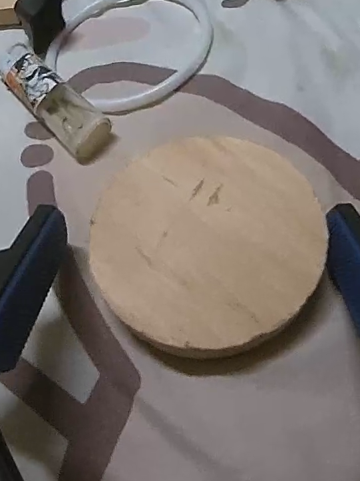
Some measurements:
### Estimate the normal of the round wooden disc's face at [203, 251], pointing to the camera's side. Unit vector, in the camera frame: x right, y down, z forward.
[-0.09, -0.41, -0.91]

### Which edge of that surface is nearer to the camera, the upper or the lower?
The lower edge.

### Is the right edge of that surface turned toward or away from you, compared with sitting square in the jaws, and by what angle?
Toward me by 4°.

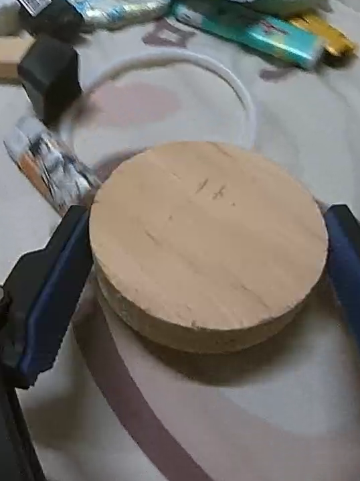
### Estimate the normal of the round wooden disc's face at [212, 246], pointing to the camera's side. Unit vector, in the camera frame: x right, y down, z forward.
[0.01, -0.50, -0.86]

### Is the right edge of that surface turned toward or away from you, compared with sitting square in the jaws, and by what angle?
Away from me by 3°.

